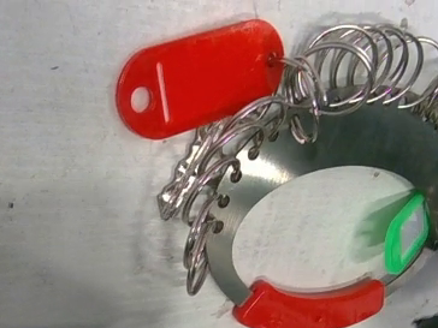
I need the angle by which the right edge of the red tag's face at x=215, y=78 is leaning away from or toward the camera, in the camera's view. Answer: Away by 37°
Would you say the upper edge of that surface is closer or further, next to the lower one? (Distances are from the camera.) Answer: Closer
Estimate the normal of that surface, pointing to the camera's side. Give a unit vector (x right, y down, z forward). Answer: (0.60, 0.23, -0.76)
